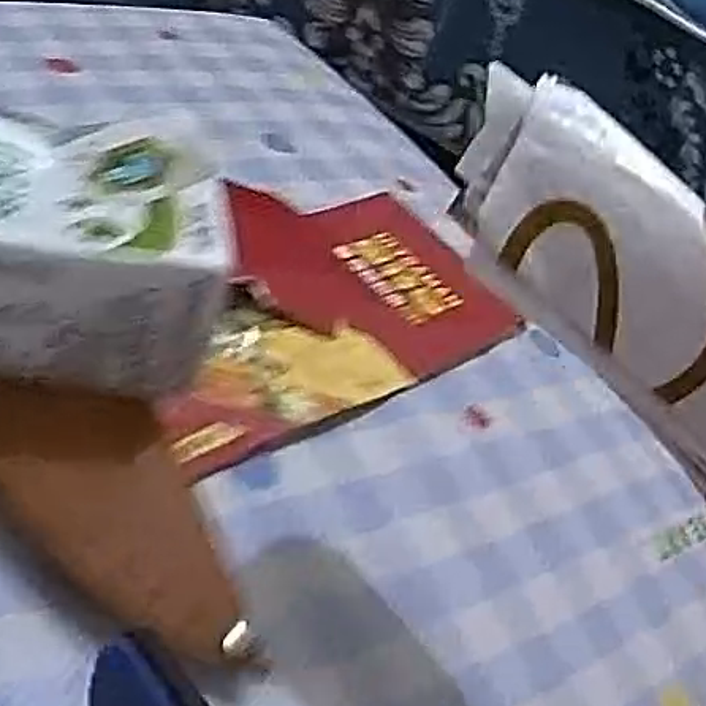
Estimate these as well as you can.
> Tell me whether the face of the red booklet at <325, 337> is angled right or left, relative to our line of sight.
Right.
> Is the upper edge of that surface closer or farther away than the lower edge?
Farther away.
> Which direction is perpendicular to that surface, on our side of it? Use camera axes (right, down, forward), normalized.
[0.47, -0.70, -0.53]
